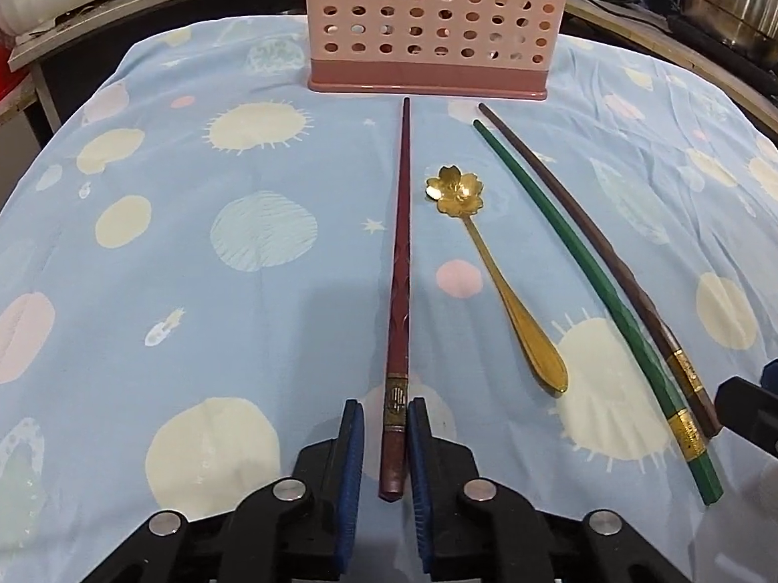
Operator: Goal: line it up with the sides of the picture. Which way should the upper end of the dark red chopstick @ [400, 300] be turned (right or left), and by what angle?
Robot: turn it 2° left
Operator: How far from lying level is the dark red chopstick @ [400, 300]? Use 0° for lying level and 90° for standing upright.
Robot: 0°
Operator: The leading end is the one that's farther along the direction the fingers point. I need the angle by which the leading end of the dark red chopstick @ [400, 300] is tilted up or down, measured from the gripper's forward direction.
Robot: 38° up
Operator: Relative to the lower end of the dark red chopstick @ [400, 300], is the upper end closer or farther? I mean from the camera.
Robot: farther
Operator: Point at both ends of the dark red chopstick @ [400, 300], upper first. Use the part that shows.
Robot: [406, 98] and [390, 501]
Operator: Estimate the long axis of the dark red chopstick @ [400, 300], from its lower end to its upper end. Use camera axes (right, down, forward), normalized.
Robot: [0.05, -0.78, 0.62]
